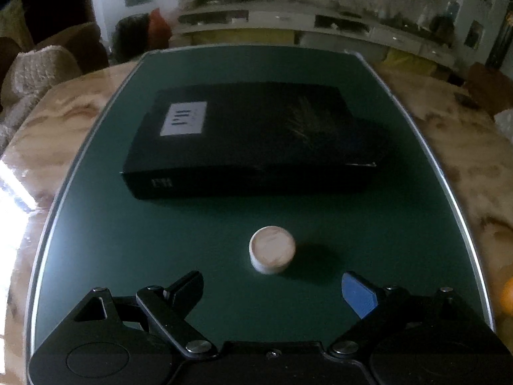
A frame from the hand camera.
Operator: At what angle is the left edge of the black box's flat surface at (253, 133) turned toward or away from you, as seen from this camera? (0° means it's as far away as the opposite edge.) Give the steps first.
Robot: Normal (right, down, forward): [0.02, -0.58, -0.81]
Result: 1 degree toward me
